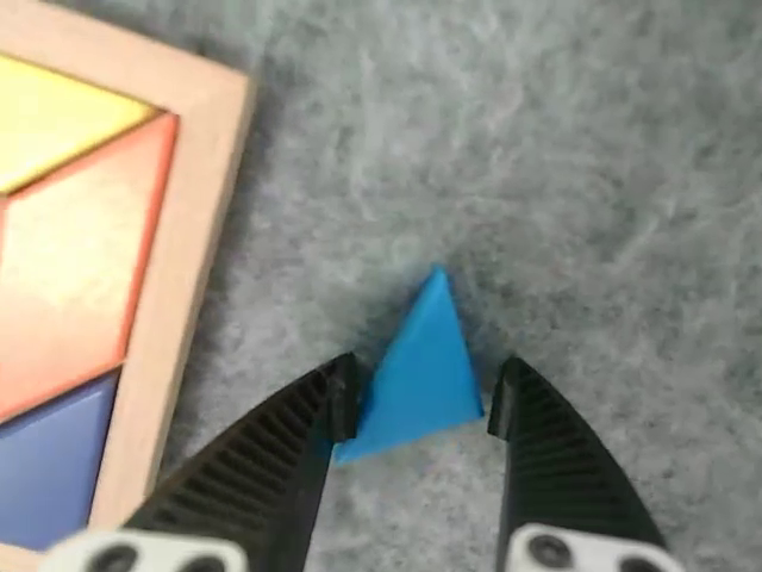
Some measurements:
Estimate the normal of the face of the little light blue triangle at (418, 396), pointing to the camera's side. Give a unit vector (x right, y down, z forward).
[0.01, 0.34, -0.94]
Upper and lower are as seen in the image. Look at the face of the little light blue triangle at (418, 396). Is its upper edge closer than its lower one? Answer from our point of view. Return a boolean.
true
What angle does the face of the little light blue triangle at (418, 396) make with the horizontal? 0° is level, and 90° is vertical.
1 degree
